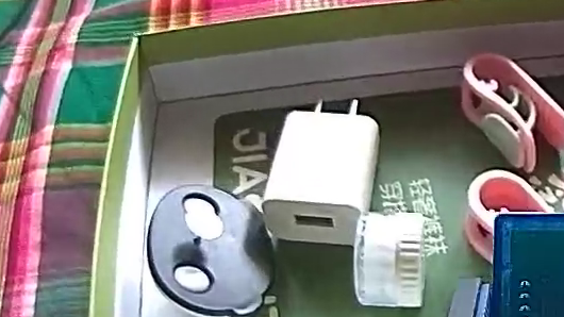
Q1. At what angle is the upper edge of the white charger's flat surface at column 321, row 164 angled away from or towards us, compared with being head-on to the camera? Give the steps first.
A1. Normal (right, down, forward): [-0.13, -0.67, -0.73]
Result: away from us by 42 deg

